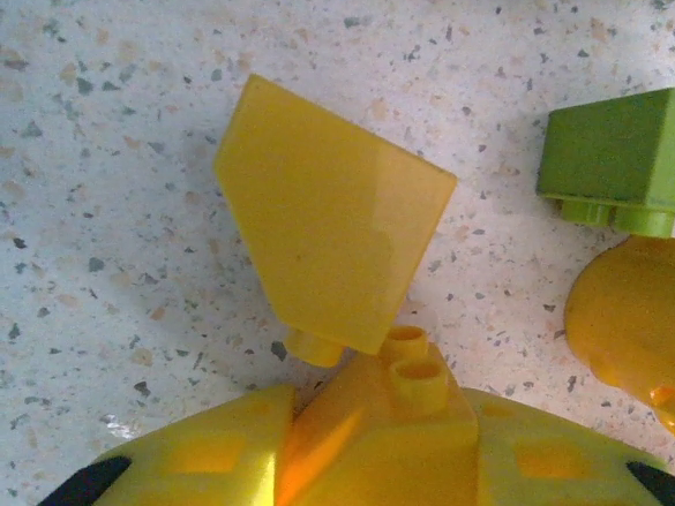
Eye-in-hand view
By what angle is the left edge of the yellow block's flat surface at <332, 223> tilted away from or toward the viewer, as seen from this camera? 6° toward
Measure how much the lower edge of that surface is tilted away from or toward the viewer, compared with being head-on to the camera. 6° away
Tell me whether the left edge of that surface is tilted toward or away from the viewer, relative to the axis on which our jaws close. Toward
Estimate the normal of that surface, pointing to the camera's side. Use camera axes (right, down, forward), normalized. [0.12, 0.17, -0.98]
